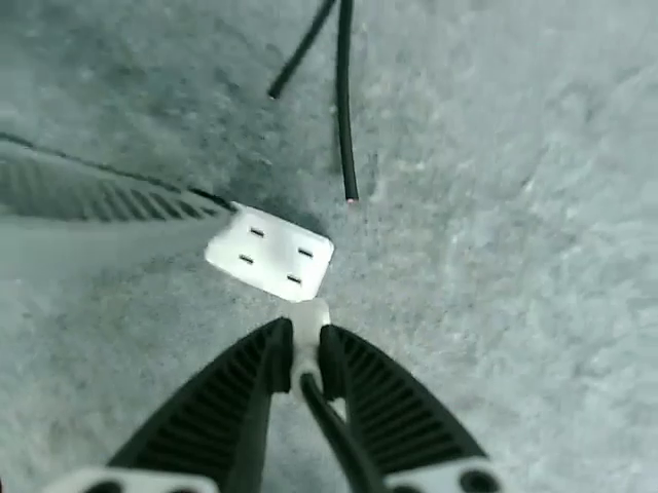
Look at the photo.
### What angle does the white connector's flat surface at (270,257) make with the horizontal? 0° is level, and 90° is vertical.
2 degrees.

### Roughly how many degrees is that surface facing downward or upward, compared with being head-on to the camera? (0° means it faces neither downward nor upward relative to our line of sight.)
0 degrees.

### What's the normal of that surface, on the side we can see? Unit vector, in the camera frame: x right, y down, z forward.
(-0.06, -0.02, -1.00)

